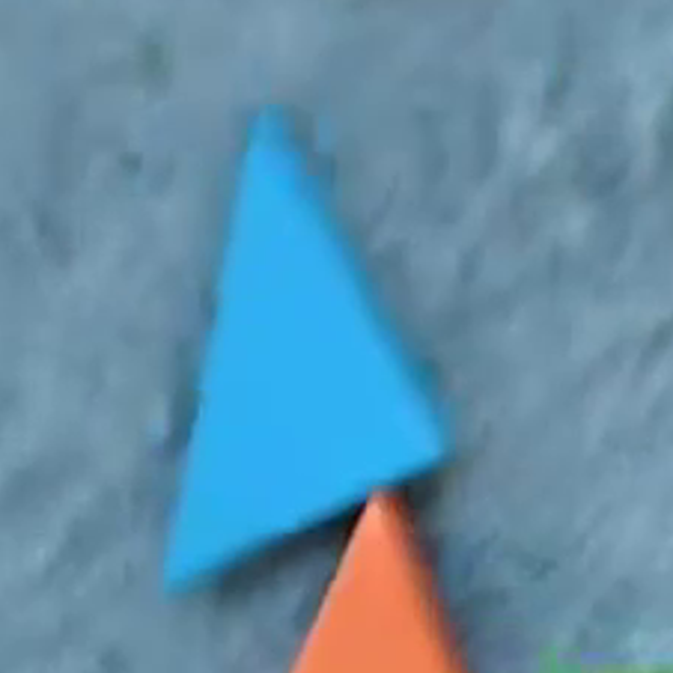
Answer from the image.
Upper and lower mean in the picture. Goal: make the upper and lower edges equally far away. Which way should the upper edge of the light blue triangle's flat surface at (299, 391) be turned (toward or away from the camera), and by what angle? turn it 15 degrees away from the camera
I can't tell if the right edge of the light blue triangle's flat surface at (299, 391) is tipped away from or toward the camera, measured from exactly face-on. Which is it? toward the camera
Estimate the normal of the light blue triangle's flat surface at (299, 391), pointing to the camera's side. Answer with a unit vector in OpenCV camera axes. x=-0.25, y=0.21, z=-0.94
